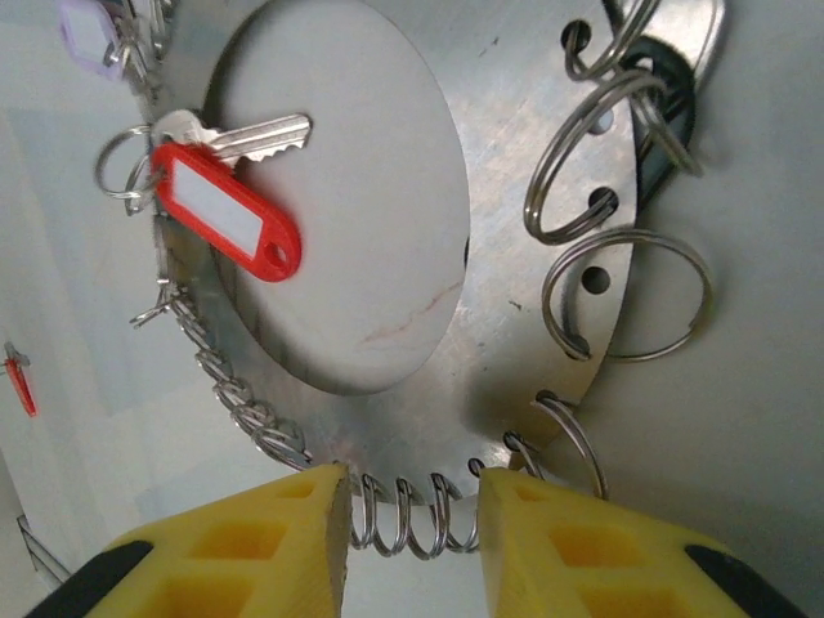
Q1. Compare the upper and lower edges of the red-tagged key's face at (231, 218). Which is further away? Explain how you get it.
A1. Normal (right, down, forward): x=-0.39, y=0.40, z=-0.83
Result: The lower edge

